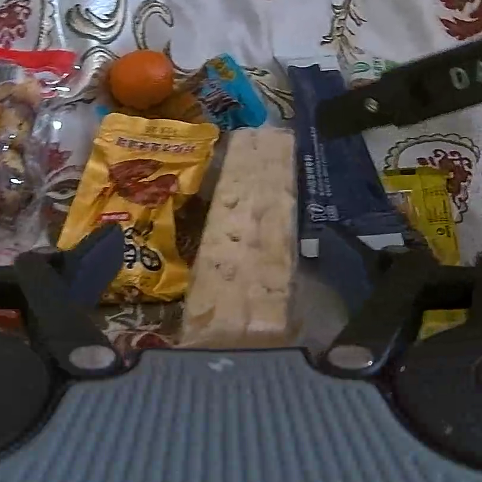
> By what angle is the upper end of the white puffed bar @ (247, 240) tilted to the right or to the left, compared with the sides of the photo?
Right by 9°.
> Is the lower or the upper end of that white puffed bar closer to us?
Lower.
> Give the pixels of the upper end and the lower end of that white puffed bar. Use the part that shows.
(265, 125) and (228, 354)
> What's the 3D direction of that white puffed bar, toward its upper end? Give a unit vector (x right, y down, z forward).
[0.12, -0.72, 0.69]
